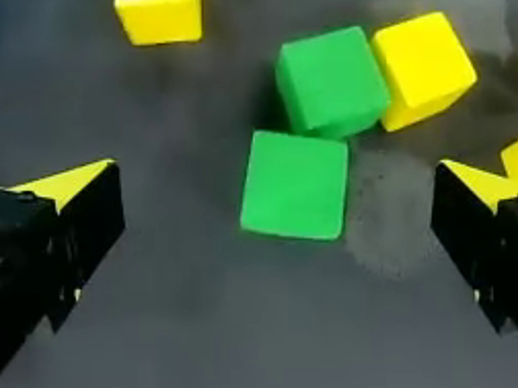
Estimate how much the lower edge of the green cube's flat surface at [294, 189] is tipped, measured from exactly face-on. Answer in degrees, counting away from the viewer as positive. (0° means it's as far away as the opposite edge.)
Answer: -8
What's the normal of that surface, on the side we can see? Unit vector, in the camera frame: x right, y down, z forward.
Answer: (-0.01, -0.13, -0.99)
